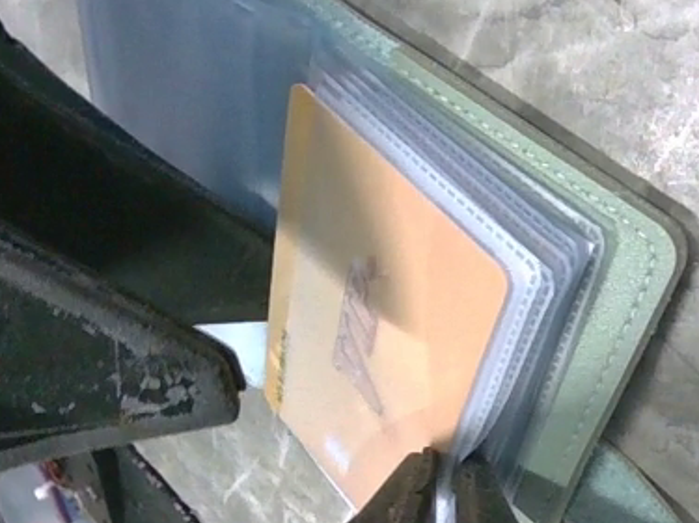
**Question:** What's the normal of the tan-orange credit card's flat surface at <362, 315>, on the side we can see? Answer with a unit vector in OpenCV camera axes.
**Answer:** x=-0.80, y=0.28, z=-0.53

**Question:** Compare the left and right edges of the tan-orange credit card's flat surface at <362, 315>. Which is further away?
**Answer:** Left.

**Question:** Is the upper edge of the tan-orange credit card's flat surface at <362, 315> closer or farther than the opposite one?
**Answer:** Closer.

